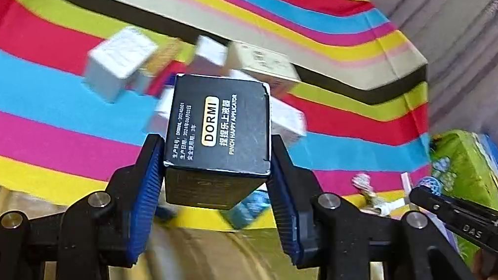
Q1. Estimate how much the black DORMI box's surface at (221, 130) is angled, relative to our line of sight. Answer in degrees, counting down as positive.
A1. -25

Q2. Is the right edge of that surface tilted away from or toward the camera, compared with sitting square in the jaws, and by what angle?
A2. 1 deg away.

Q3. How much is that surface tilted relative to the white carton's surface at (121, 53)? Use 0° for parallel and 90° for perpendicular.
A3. 29 deg.

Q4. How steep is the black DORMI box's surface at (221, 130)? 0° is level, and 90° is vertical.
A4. 29 deg.

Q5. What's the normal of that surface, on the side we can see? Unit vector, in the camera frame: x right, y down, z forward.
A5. x=0.14, y=-0.40, z=-0.91

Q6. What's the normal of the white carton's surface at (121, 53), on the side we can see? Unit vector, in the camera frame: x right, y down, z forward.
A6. x=0.57, y=-0.48, z=-0.66

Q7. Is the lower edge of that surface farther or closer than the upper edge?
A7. Closer.

